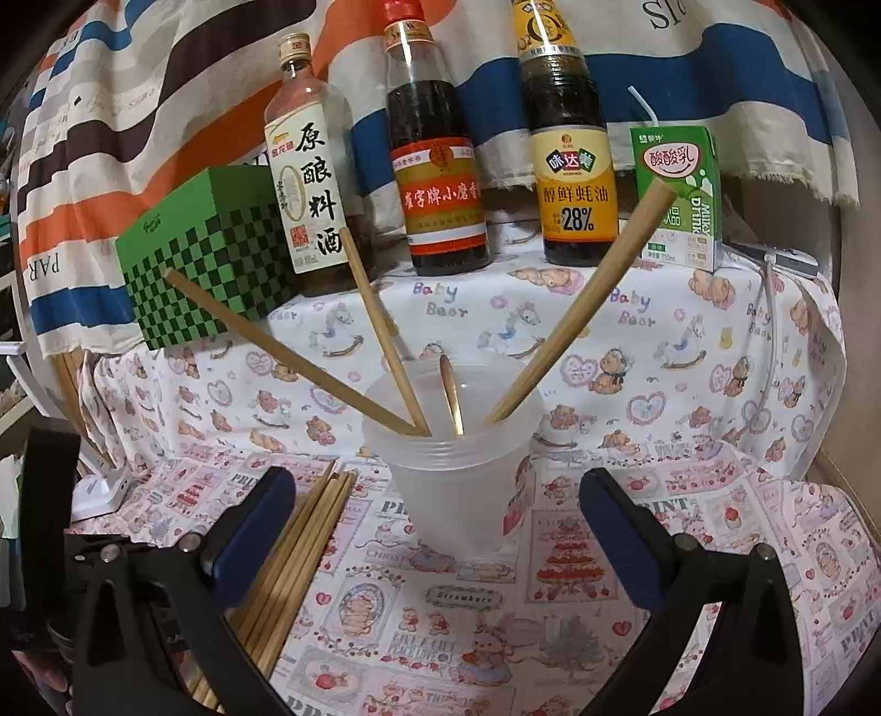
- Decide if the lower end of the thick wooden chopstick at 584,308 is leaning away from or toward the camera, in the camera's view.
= Away from the camera
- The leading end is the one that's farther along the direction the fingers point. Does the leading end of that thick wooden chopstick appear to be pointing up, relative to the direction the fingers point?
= No
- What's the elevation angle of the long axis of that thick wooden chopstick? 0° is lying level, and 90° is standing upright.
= 54 deg
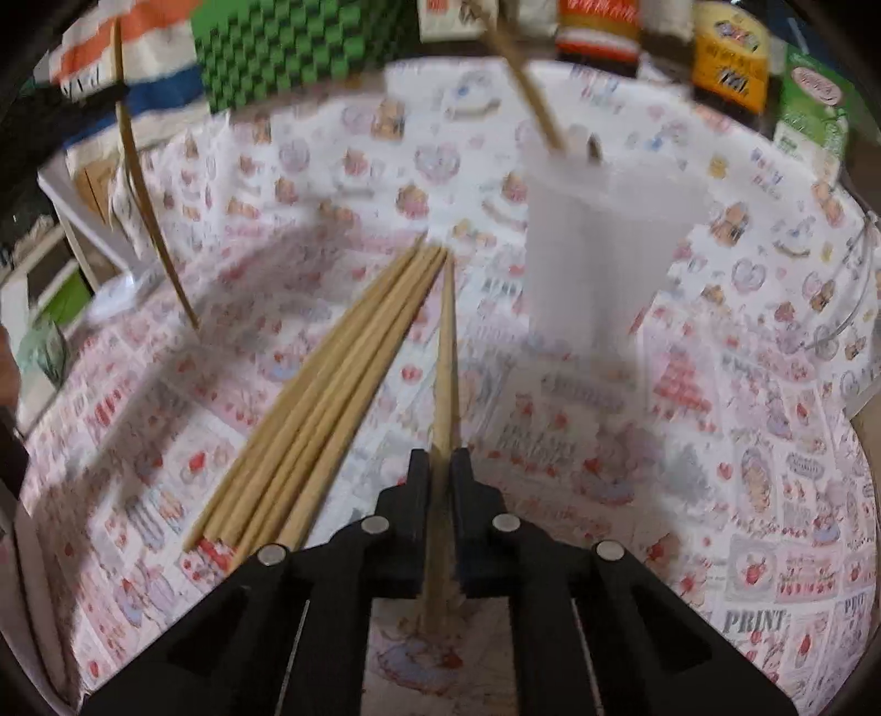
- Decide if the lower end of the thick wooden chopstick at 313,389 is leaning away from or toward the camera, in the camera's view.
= Toward the camera
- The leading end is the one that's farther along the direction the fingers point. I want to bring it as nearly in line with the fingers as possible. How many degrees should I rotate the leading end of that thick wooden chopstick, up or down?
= Turn it down by 36 deg
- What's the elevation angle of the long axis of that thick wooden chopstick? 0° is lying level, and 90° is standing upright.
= 0 deg
